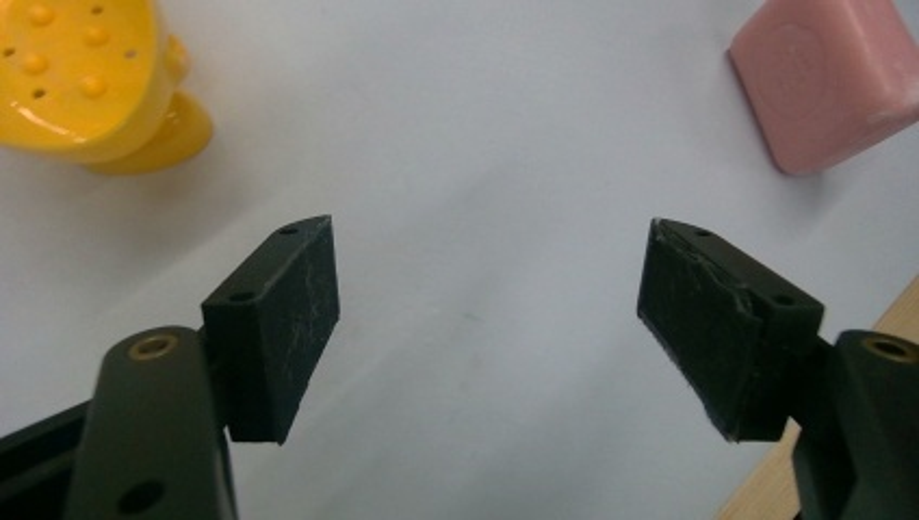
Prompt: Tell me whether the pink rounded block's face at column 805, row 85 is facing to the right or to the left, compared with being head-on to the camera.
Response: Left.

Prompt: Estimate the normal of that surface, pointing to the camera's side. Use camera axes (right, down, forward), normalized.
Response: (-0.97, 0.14, -0.19)

